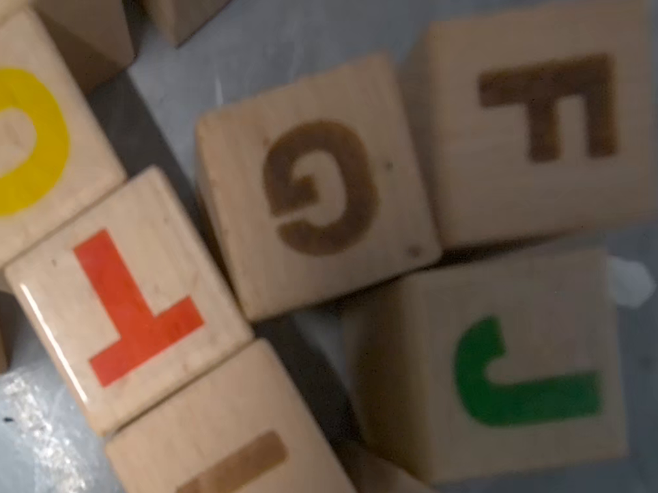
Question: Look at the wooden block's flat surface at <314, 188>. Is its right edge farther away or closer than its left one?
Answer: Farther away.

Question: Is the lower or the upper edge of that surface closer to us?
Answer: Lower.

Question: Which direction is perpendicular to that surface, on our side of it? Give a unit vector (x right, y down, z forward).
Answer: x=0.29, y=-0.21, z=-0.93

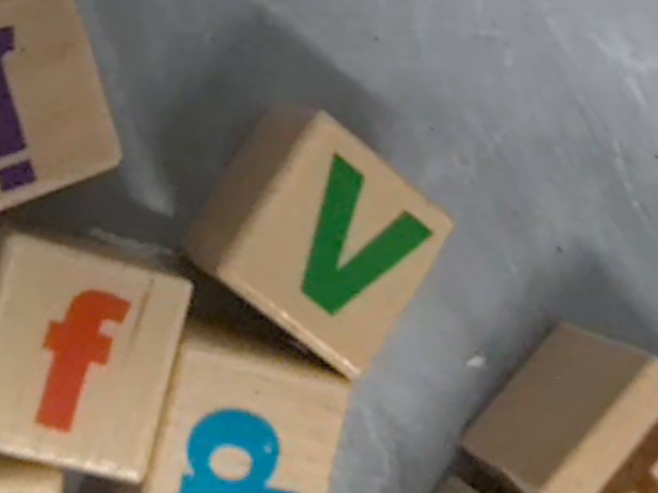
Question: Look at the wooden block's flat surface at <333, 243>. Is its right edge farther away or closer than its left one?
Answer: Farther away.

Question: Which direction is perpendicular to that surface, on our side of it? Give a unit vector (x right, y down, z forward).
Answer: x=0.35, y=0.14, z=-0.93

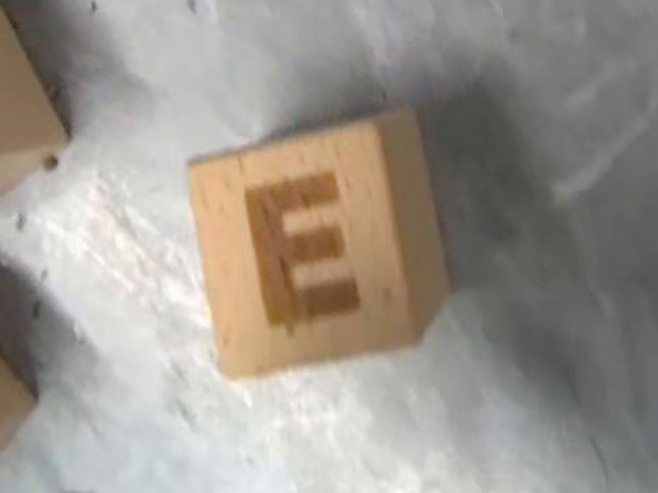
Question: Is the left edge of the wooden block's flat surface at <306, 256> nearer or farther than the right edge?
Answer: Farther.

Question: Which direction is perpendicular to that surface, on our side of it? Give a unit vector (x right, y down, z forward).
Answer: x=-0.24, y=0.18, z=-0.95

